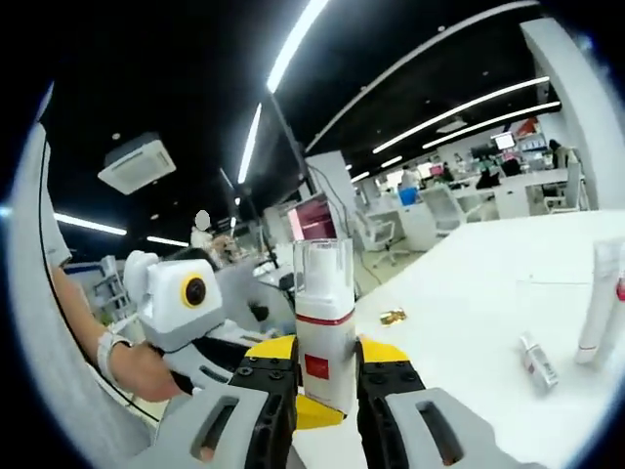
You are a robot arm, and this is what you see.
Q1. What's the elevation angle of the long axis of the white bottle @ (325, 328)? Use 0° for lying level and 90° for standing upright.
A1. 72 degrees

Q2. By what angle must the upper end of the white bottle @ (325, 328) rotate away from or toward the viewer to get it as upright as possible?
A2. Turn it 5 degrees toward the viewer

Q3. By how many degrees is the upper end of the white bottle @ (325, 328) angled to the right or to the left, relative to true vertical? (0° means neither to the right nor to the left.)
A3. 17 degrees right

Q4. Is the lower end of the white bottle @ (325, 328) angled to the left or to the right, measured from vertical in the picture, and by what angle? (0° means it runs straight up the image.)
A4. 5 degrees right

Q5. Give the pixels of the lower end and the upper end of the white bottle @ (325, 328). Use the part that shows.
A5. (333, 415) and (317, 239)

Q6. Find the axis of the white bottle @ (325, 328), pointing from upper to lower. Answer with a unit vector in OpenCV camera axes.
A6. [0.08, 1.00, -0.05]

